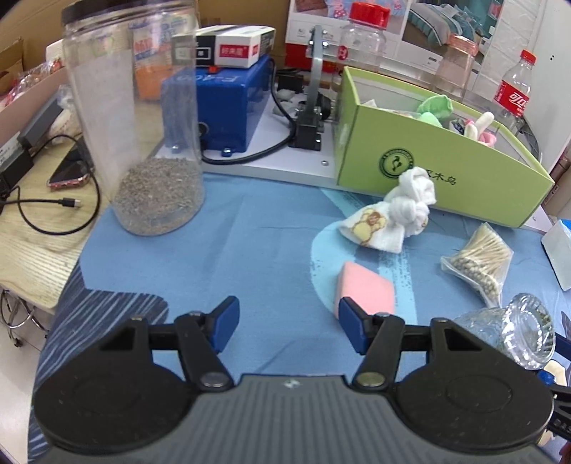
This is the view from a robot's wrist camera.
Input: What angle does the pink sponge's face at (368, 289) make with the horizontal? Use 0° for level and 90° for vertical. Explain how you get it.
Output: Normal (right, down, forward): x=0.12, y=-0.66, z=-0.74
Up: x=0.10, y=-0.63, z=-0.77
Result: 3°
